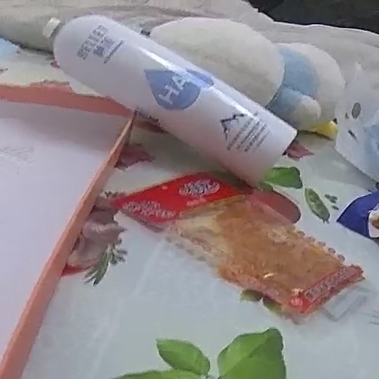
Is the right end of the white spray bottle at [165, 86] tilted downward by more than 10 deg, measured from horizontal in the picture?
yes

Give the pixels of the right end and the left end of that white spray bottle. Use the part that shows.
[275, 163] and [51, 20]

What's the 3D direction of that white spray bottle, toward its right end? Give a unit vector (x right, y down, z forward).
[0.80, 0.60, -0.07]

